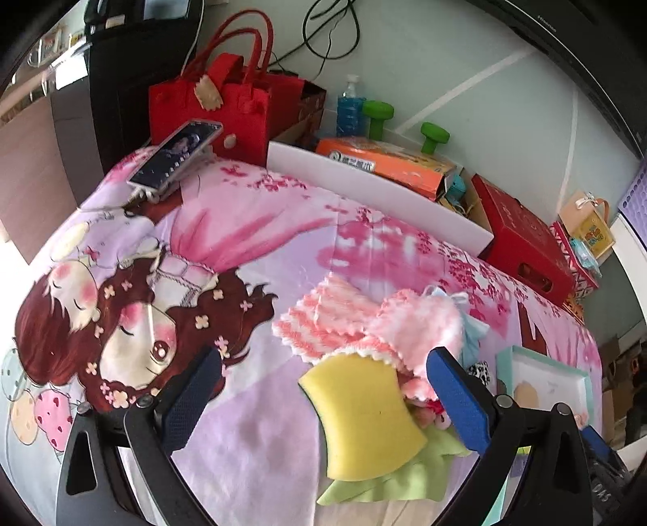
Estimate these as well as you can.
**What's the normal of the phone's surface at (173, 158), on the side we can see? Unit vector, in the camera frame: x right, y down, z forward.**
(0.18, -0.44, -0.88)

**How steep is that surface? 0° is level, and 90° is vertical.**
14 degrees

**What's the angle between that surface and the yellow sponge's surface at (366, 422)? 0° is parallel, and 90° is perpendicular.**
13 degrees

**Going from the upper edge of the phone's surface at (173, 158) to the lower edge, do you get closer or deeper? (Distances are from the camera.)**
closer

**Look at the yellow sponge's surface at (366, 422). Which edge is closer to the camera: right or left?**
the left edge

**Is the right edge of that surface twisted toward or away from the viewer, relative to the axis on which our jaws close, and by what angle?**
12 degrees away from the viewer

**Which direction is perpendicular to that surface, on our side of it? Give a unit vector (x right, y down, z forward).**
(0.22, -0.63, -0.75)

